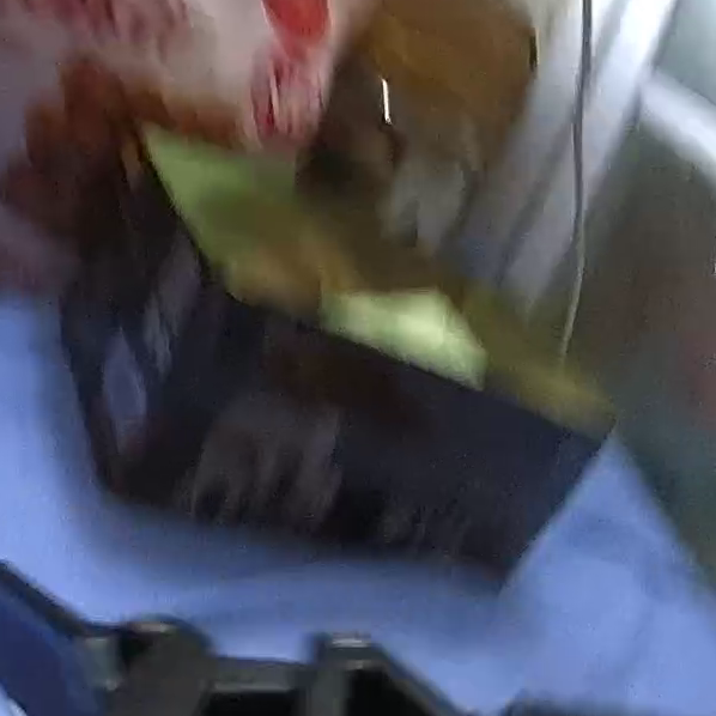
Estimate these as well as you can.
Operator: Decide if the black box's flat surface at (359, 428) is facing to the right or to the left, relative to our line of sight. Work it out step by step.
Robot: Normal (right, down, forward): (0.41, 0.52, -0.75)
Result: Right.
